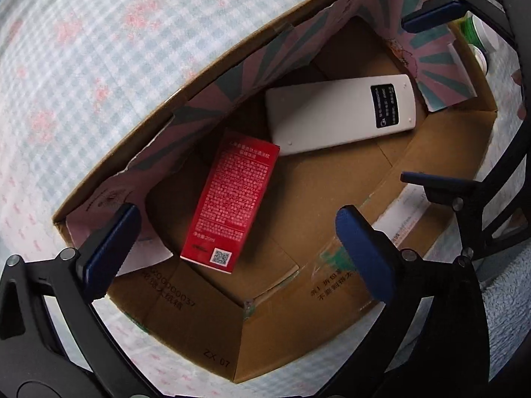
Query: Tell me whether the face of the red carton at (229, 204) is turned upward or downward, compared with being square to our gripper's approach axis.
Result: up
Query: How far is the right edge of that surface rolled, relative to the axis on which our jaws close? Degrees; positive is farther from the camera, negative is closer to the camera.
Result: -1
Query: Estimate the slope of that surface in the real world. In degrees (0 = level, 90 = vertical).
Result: 4°
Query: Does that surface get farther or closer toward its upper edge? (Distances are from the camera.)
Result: closer
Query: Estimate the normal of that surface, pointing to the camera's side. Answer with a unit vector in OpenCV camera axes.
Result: x=0.11, y=0.15, z=-0.98
